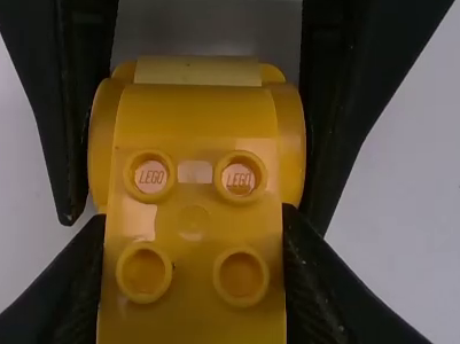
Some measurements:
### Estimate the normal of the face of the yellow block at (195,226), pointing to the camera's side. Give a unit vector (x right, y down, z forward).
(0.09, -0.17, -0.98)

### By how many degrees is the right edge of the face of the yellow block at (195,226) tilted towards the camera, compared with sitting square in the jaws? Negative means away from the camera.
0

